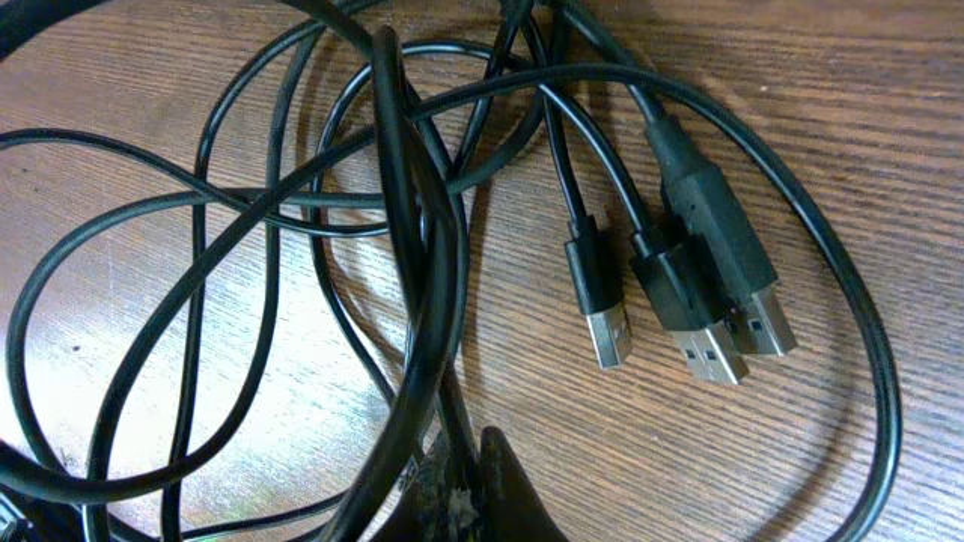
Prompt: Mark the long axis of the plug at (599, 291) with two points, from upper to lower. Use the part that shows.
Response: (579, 218) and (619, 366)

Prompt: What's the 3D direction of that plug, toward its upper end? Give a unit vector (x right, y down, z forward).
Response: x=-0.28, y=-0.96, z=-0.07

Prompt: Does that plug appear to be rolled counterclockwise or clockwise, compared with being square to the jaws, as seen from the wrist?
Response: counterclockwise

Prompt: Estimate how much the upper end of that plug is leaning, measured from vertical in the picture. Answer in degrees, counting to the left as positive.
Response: 15

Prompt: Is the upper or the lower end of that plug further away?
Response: the lower end

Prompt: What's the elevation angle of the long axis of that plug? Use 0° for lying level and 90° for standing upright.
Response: 0 deg

